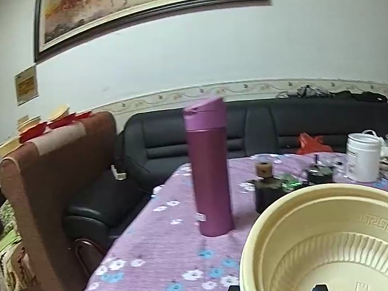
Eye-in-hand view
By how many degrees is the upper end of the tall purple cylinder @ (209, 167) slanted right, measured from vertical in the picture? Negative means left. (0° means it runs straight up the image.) -7
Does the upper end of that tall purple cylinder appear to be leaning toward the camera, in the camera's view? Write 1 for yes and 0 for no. 1
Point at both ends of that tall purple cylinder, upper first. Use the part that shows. (202, 98) and (219, 235)
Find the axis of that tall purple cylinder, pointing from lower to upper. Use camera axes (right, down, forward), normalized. [-0.14, -0.99, -0.10]
